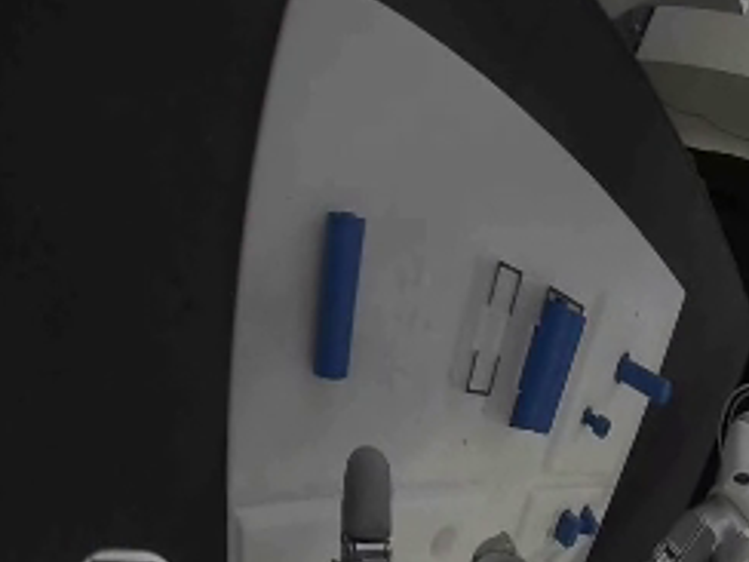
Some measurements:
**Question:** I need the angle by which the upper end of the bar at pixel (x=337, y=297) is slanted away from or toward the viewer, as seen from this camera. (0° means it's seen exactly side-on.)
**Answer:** toward the viewer by 5°

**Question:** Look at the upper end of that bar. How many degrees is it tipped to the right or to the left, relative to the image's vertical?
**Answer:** to the right by 5°

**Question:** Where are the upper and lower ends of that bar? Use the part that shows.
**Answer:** (x=345, y=212) and (x=330, y=379)

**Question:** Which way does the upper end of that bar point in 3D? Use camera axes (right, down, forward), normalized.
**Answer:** (0.13, -0.99, -0.04)

